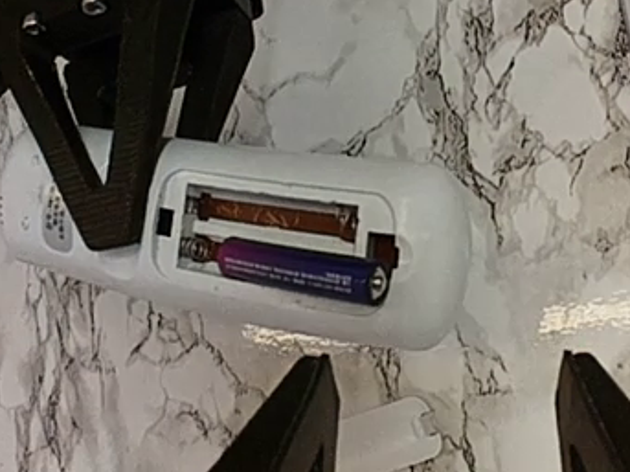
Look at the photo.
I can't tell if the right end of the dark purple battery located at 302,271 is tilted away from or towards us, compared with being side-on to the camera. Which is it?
Towards us.
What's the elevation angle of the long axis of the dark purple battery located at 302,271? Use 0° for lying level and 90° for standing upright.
3°.
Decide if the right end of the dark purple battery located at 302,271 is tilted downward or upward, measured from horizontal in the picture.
Downward.
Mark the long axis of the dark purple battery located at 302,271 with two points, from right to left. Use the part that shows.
388,286 and 216,254
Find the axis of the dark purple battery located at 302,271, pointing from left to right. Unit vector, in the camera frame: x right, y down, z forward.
(0.91, 0.14, -0.39)
